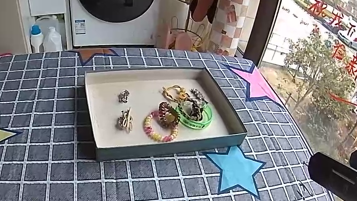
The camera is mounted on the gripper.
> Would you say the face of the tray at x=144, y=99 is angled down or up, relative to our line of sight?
up
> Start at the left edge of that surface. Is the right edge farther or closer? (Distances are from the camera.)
farther
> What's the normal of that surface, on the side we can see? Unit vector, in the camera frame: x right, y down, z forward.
(0.22, -0.75, -0.62)
